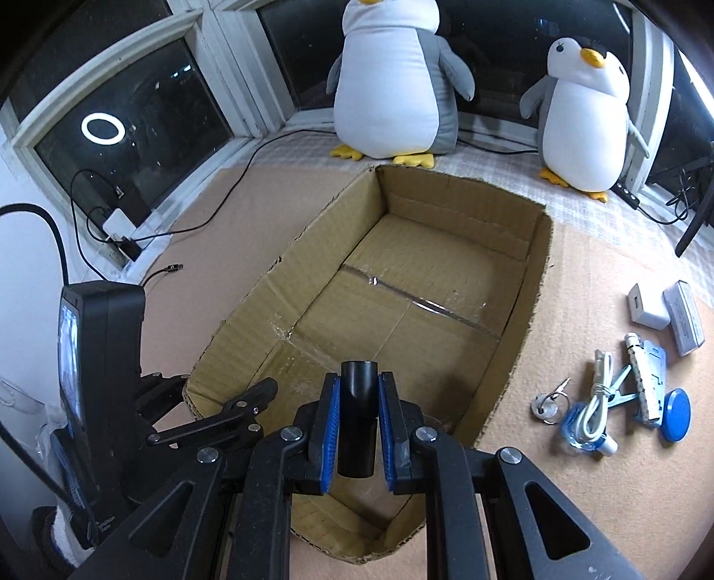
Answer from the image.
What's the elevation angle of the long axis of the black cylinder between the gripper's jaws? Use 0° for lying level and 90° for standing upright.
14°
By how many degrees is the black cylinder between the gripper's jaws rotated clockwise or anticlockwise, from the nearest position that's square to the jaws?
clockwise by 2°
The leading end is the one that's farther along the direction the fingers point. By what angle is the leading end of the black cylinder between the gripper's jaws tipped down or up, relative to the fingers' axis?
up by 60°
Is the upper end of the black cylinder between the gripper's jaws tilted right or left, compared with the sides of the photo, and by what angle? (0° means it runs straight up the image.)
right by 2°
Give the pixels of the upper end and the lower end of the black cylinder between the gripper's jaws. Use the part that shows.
x=360, y=361 and x=356, y=478
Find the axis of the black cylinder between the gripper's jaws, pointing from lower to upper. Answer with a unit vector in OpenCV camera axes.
(0.04, -0.94, 0.34)
